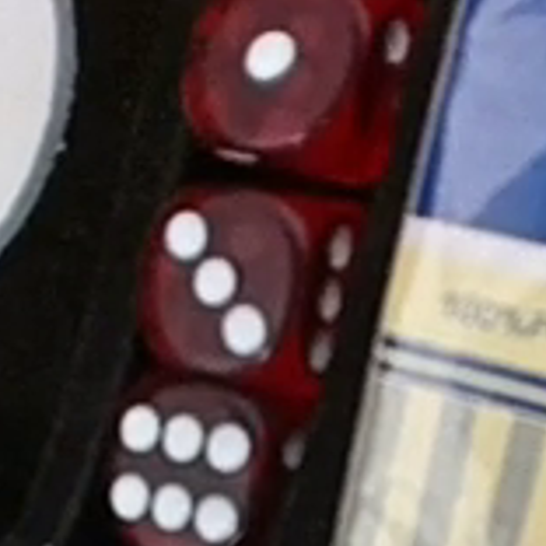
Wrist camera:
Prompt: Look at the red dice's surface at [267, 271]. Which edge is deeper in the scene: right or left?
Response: The left edge

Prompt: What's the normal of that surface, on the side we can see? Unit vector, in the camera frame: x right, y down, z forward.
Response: (-0.43, -0.09, -0.90)

